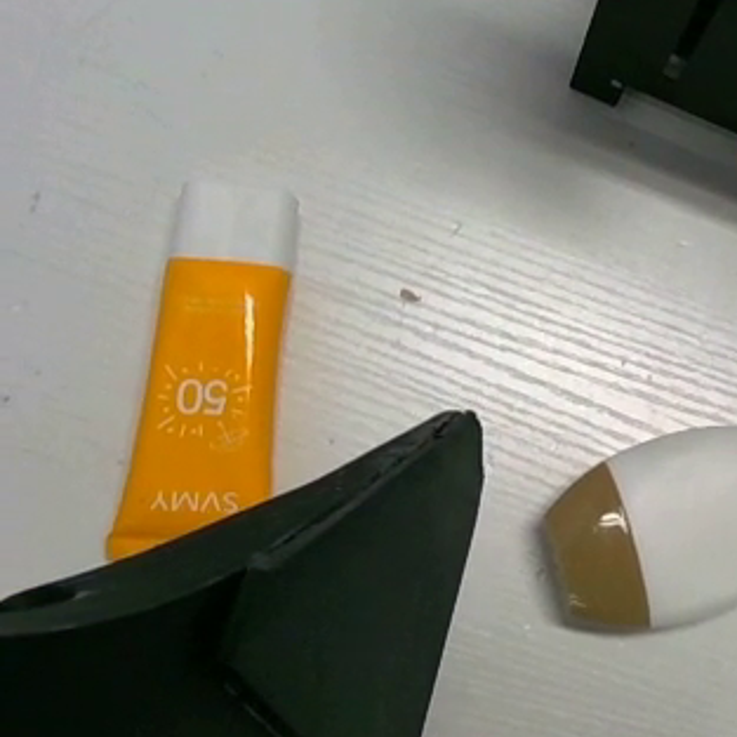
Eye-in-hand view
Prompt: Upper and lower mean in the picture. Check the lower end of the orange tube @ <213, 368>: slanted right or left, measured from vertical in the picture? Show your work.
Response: Ends: lower <185, 562>; upper <242, 181>
Result: left

